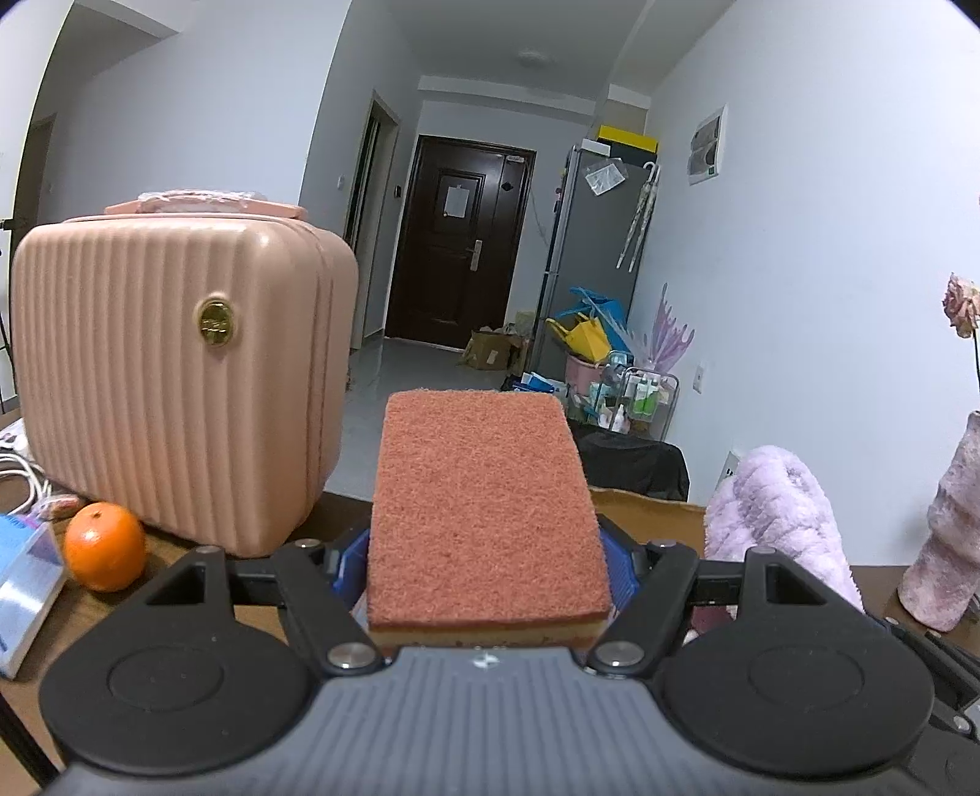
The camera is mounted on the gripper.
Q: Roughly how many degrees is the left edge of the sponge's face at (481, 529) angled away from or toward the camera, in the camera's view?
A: Toward the camera by 2°
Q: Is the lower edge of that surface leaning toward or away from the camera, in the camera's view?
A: Toward the camera
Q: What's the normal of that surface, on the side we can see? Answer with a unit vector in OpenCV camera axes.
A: [0.04, -0.79, -0.62]
